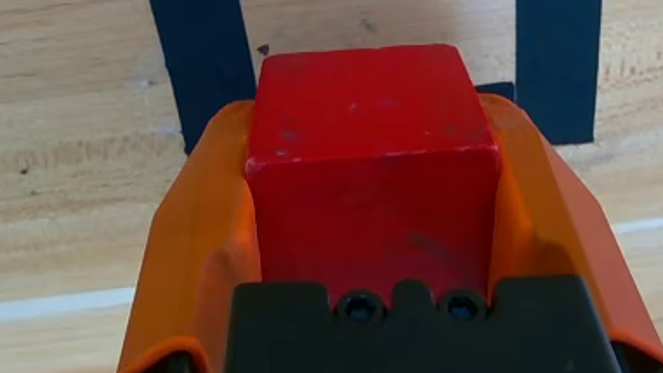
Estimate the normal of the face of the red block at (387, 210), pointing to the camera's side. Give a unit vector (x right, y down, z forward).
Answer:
(0.04, 0.59, -0.81)
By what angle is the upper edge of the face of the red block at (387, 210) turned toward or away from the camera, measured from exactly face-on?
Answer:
38 deg toward
